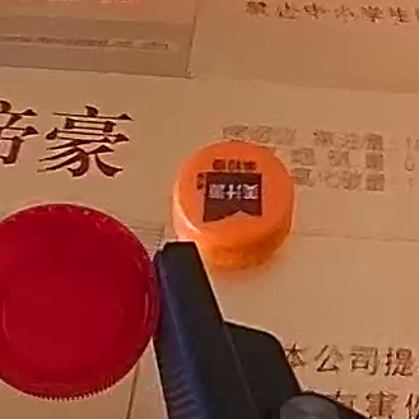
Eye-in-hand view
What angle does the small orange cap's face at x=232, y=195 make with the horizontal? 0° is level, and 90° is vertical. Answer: 5°.
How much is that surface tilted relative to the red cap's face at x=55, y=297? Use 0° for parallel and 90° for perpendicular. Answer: 16°.
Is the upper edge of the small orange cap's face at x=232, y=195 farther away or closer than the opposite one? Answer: Farther away.
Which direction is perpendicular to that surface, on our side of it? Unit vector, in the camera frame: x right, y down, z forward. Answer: (-0.01, -0.48, -0.87)
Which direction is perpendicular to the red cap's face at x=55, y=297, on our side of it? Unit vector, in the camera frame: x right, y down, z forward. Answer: (0.01, -0.23, -0.97)
